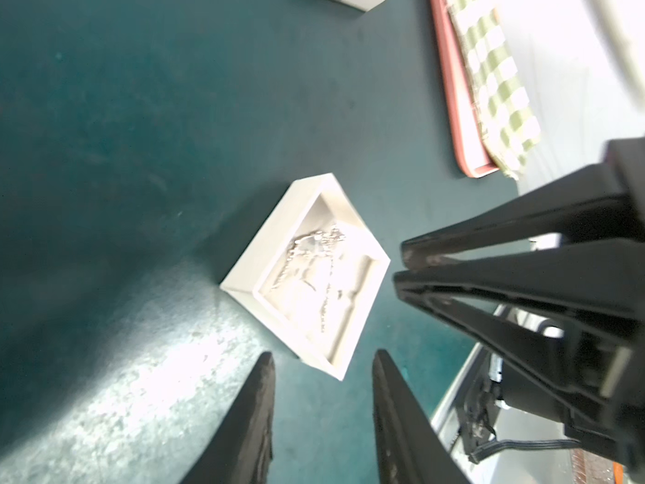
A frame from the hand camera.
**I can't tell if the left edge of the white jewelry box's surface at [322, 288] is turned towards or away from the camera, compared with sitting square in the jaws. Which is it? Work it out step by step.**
Normal (right, down, forward): x=0.56, y=-0.03, z=-0.83
Line between the fingertips: x=1.00, y=0.00, z=-0.01
Result: towards

